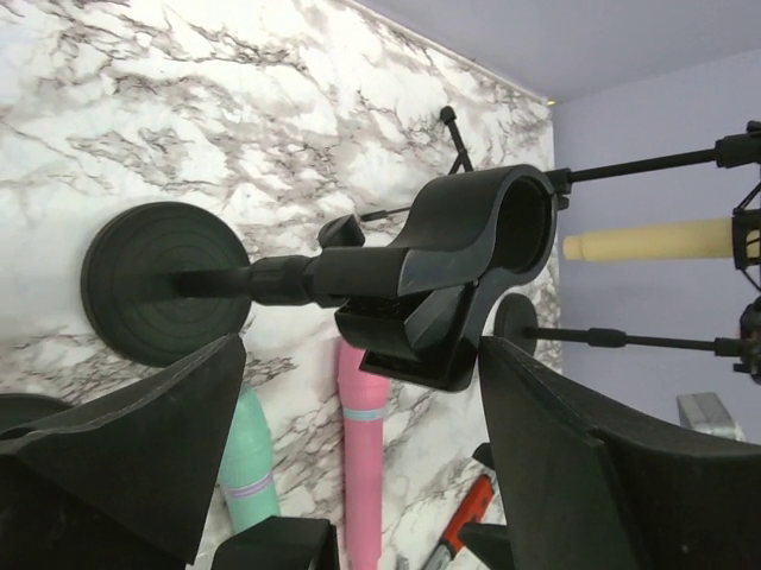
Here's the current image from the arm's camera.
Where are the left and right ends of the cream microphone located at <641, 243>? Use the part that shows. <563, 250> and <732, 235>
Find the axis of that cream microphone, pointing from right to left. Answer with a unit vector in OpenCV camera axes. [-0.72, 0.04, 0.69]
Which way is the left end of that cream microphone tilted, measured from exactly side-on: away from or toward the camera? away from the camera
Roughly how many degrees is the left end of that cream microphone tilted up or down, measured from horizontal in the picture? 5° down
